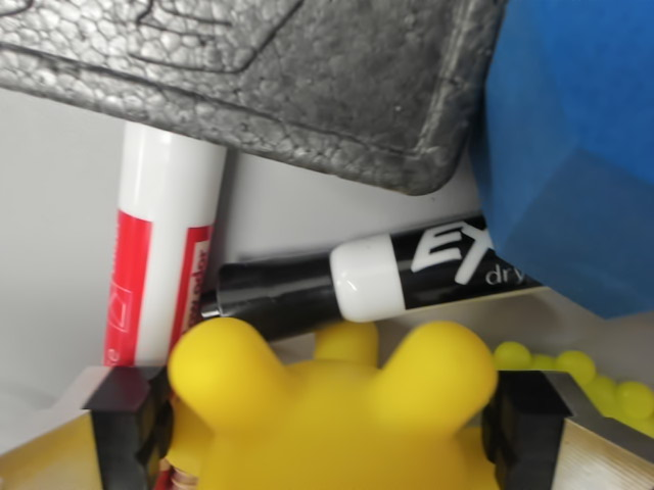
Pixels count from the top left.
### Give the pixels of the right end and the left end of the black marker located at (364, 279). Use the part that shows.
(532, 247) and (202, 311)

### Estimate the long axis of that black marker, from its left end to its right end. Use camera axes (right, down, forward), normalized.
[0.97, -0.20, -0.12]

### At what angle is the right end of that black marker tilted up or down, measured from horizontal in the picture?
up by 11°

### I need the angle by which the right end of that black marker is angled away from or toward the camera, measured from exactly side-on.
toward by 4°

